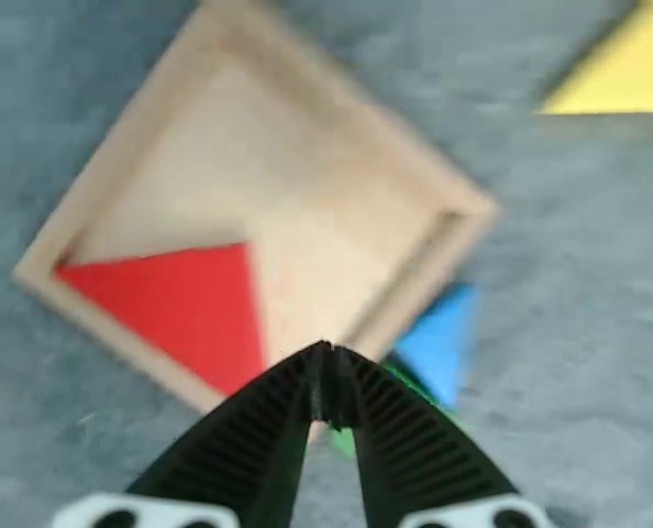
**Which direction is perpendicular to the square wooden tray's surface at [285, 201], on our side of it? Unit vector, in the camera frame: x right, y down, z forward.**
(-0.06, 0.14, -0.99)

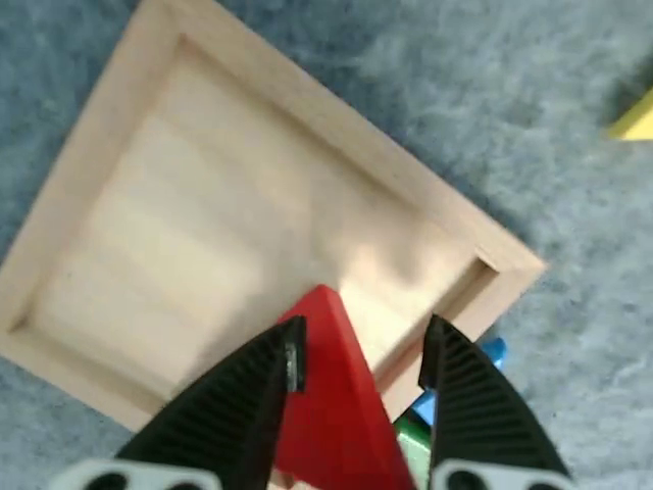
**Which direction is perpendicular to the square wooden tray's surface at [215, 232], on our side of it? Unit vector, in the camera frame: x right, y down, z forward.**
(-0.03, 0.34, -0.94)

